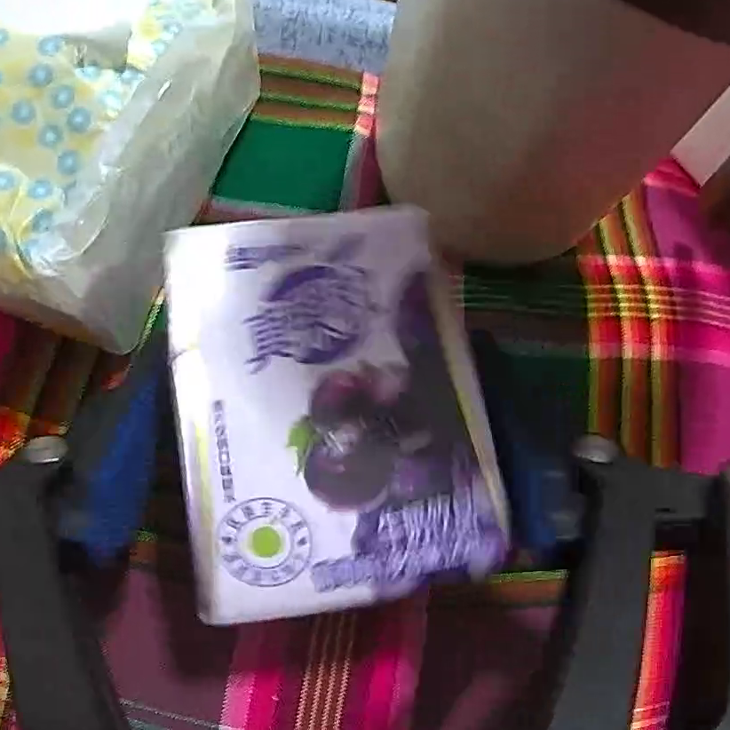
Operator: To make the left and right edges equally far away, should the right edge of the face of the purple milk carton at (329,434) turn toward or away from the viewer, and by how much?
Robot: turn it 3° toward the viewer
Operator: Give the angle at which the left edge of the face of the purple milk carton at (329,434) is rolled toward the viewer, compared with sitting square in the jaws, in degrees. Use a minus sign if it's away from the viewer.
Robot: 1
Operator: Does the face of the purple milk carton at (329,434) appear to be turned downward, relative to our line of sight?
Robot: no
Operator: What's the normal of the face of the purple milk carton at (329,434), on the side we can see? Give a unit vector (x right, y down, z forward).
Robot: (0.11, -0.26, -0.96)
